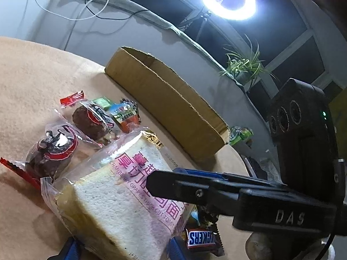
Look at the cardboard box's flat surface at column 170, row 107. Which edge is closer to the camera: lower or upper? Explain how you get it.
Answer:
Normal (right, down, forward): (-0.41, 0.30, -0.86)
Result: Upper
